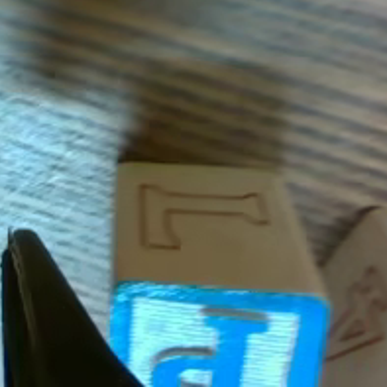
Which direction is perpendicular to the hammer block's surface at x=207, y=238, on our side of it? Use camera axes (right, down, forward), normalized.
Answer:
x=0.14, y=-0.81, z=-0.58
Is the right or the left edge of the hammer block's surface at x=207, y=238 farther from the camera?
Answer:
right
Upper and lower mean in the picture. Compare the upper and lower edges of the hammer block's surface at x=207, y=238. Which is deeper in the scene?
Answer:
upper
